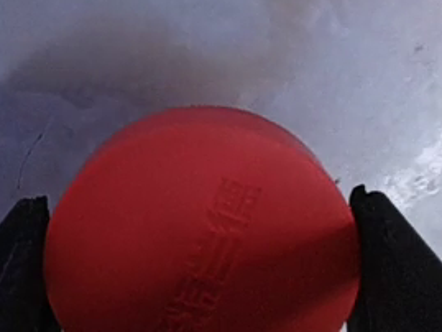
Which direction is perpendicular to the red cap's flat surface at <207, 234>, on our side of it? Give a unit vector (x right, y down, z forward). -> (0.01, 0.11, -0.99)
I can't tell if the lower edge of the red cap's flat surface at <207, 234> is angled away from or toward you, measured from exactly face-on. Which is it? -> Away.
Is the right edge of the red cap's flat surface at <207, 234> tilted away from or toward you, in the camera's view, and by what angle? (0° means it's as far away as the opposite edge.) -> 0°.
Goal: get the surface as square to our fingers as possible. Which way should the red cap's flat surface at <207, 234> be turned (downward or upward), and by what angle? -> Turn it down by 42°.
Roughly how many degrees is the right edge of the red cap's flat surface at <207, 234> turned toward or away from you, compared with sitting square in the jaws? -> Toward by 1°.
